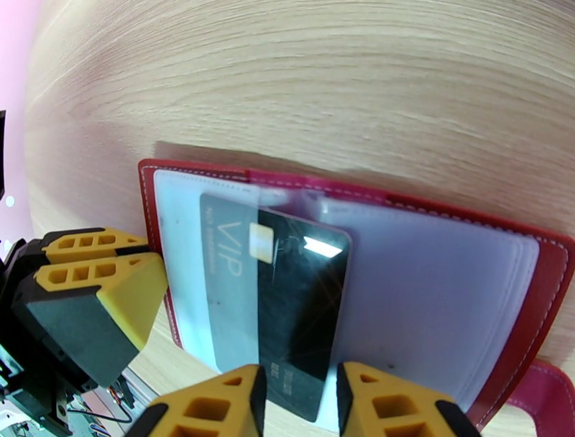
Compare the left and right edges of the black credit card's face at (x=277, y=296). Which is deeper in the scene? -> Left.
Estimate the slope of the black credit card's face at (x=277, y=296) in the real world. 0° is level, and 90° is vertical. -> 1 degree.
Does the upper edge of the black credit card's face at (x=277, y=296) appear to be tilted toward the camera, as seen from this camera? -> Yes.
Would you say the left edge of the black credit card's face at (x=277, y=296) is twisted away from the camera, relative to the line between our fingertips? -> Yes.
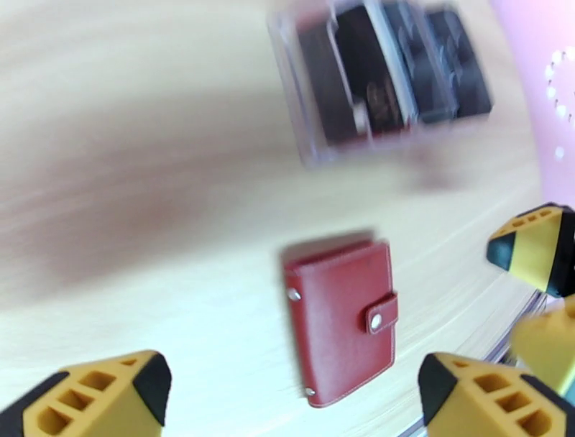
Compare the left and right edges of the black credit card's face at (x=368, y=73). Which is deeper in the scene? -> Left.
